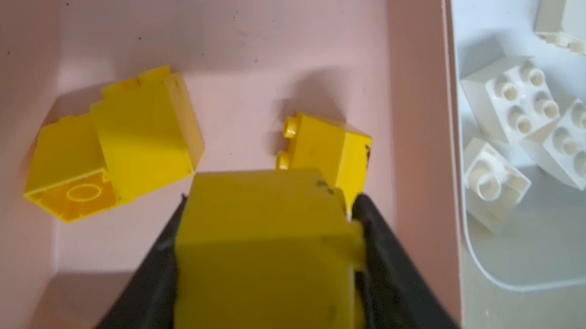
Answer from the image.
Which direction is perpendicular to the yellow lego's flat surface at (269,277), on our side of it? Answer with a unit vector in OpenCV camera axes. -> x=0.12, y=0.36, z=-0.92
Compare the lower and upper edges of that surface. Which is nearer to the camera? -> Upper
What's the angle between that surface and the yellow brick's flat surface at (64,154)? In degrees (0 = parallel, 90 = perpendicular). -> 44 deg
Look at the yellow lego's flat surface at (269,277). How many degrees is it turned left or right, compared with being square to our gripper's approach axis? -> 4 deg right
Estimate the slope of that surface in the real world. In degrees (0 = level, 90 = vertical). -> 5 deg
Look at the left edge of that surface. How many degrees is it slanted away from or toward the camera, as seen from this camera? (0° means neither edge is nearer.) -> 4 deg toward
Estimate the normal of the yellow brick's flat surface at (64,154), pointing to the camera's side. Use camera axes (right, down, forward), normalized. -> x=-0.02, y=-0.38, z=-0.92
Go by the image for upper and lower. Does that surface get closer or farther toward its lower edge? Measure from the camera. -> Closer
